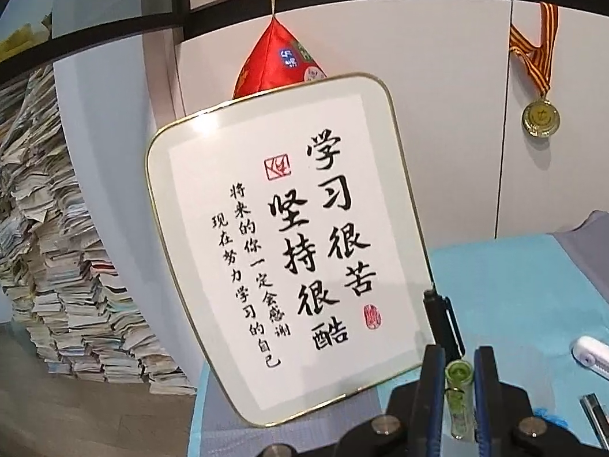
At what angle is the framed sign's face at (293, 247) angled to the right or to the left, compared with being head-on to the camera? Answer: 3° to the right
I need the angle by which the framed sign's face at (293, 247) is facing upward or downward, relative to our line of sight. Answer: 6° downward
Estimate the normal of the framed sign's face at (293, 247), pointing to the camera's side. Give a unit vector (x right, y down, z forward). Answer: x=0.07, y=0.05, z=-1.00
